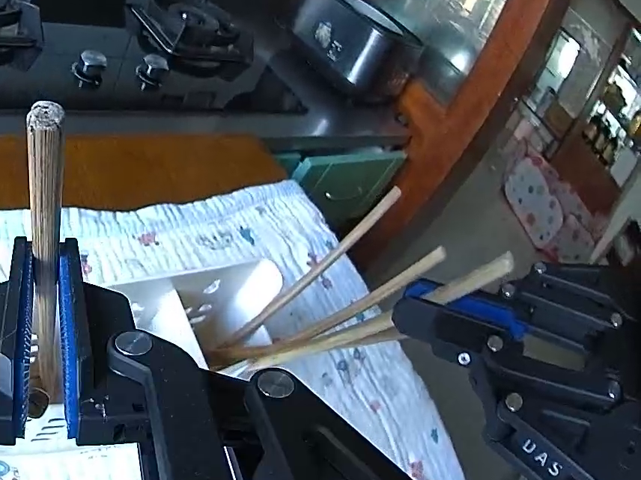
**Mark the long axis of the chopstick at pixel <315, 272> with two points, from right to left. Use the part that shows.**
<399, 188> and <223, 347>

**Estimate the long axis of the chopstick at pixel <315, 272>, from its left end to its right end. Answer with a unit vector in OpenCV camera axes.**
(0.75, -0.66, 0.02)

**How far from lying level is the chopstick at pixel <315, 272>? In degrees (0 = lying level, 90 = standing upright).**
54°

